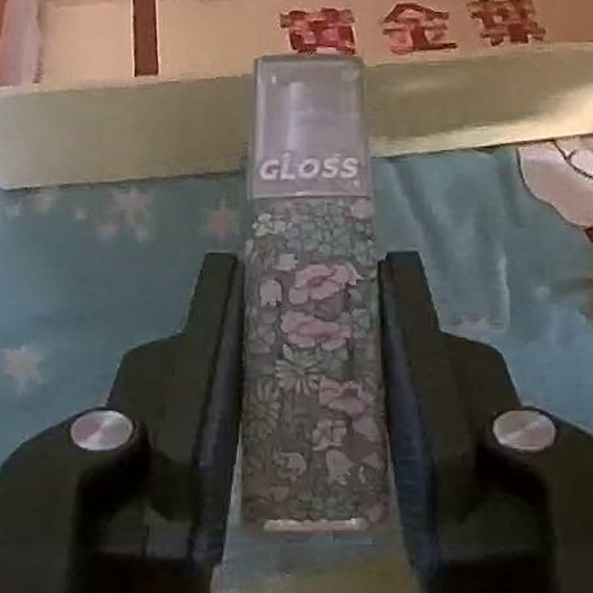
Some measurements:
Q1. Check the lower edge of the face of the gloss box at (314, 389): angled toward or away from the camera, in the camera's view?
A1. Toward the camera.

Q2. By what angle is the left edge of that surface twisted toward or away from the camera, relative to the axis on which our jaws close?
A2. 0°.

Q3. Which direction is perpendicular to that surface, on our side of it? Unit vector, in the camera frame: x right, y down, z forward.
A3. [-0.01, -0.36, -0.93]

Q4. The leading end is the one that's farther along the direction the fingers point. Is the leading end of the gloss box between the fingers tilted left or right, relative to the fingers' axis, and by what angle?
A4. 2° left.

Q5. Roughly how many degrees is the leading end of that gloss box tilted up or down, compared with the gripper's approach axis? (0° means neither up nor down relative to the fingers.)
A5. 35° up.

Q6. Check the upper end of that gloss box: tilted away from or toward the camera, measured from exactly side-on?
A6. Away from the camera.

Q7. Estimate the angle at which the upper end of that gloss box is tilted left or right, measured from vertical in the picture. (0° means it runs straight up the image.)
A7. 2° left.

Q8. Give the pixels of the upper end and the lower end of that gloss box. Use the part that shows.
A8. (302, 56) and (317, 536)

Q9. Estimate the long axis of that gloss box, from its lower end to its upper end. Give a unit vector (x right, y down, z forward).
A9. [-0.02, -0.92, 0.39]

